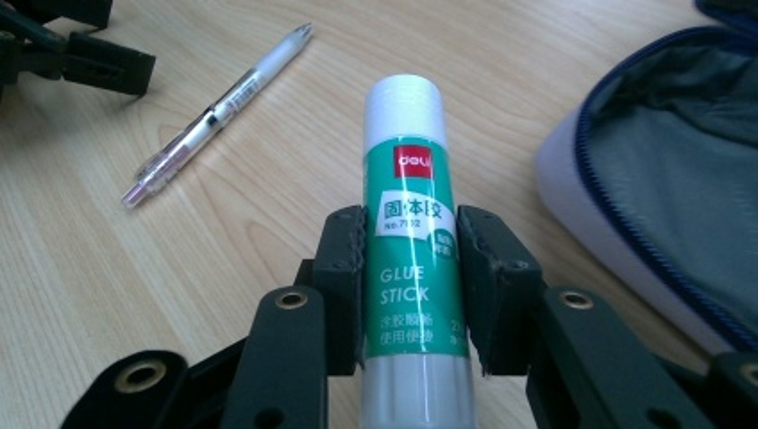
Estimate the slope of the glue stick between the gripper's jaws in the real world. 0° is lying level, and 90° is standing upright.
4°

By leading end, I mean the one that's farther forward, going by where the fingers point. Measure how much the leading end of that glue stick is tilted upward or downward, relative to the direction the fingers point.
upward by 42°

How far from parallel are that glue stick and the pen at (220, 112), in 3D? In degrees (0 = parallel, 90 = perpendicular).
29°

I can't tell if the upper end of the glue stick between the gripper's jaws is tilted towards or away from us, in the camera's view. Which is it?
away from us

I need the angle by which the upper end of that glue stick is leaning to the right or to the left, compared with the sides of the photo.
to the left by 3°

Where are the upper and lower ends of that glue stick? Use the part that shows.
(401, 75) and (420, 428)

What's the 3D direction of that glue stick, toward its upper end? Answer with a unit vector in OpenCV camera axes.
[-0.01, -0.87, 0.49]

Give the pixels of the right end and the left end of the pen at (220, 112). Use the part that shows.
(312, 26) and (123, 205)

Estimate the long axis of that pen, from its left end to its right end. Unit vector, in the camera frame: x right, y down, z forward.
[0.48, -0.75, 0.45]

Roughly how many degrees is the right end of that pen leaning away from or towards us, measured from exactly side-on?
away from us by 26°

